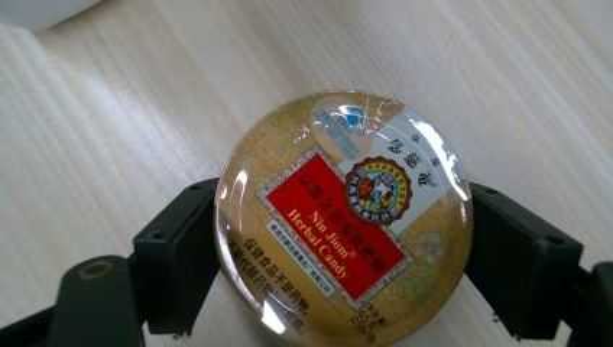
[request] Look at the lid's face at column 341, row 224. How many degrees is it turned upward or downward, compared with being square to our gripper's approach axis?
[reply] upward by 19°
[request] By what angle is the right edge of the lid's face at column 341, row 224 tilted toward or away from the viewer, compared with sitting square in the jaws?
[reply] away from the viewer by 2°
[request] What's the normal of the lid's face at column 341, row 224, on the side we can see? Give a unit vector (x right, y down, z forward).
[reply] x=0.04, y=-0.03, z=-1.00
